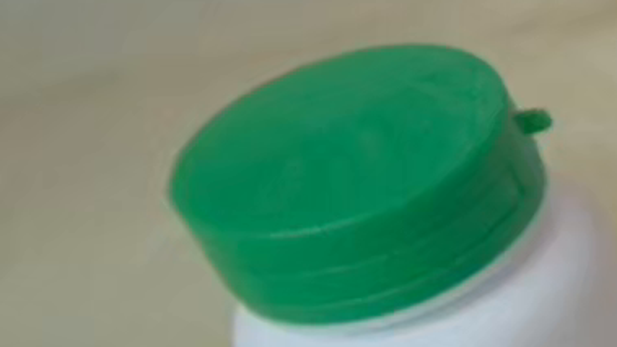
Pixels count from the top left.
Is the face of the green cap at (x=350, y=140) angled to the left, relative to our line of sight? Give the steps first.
Normal (right, down, forward): (-0.42, -0.73, -0.54)
Result: Yes.
